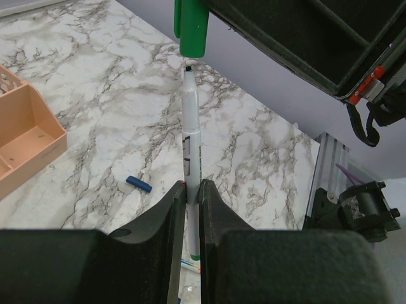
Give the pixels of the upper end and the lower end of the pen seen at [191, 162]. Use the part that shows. [189, 66] and [193, 260]
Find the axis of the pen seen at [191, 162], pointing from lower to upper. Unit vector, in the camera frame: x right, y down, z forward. [0.00, -0.92, -0.40]
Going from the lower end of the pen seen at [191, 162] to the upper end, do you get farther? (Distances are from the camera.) No
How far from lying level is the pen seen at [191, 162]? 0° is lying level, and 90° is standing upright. 53 deg
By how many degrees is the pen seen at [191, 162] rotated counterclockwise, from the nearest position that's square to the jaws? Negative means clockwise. 0
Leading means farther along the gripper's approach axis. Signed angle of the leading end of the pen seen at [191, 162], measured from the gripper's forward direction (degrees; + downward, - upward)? -64
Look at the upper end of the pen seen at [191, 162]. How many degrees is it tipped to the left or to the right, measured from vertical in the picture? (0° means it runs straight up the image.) Left by 1 deg
